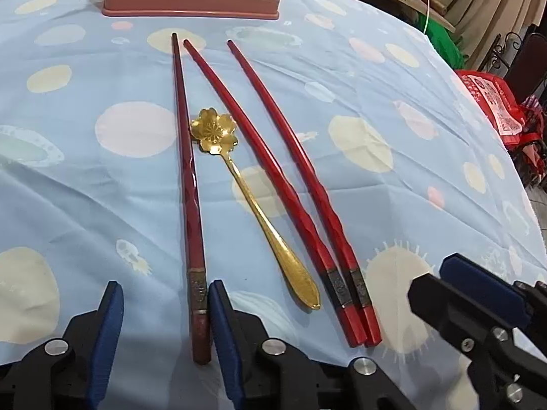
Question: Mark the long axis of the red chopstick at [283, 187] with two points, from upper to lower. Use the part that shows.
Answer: [184, 40] and [359, 345]

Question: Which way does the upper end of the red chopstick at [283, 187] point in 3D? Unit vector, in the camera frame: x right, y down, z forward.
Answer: x=-0.45, y=-0.82, z=0.35

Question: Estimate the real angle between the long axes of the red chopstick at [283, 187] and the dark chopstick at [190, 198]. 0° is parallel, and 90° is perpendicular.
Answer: 16°

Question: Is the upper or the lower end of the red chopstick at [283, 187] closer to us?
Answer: the lower end

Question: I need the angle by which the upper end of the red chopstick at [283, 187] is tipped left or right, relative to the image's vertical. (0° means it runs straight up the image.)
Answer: left by 30°

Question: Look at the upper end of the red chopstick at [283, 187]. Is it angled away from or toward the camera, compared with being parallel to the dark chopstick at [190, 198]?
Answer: toward the camera

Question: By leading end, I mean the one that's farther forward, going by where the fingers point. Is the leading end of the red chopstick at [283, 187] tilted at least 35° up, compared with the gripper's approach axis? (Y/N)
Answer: Y

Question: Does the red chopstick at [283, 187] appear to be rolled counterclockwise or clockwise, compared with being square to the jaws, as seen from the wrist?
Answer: counterclockwise

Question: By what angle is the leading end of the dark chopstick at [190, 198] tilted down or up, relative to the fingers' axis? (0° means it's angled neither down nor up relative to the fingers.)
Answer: up by 44°

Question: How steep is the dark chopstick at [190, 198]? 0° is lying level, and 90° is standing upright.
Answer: 1°

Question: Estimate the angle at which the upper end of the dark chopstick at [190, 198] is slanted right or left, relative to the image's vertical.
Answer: left by 5°

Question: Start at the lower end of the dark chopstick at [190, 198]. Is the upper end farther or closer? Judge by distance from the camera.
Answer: farther

